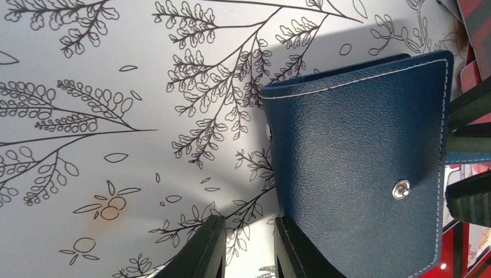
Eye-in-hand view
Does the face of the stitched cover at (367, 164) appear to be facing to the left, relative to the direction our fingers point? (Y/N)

N

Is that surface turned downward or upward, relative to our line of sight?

Down

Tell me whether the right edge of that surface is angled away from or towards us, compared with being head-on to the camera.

Away

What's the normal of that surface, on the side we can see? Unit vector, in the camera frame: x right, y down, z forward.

x=0.24, y=0.24, z=-0.94

